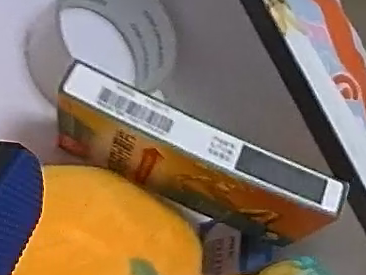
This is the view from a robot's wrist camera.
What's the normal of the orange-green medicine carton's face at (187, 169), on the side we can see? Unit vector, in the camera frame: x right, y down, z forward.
(-0.34, 0.81, -0.49)

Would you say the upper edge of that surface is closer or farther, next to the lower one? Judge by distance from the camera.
closer

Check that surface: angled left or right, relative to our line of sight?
left

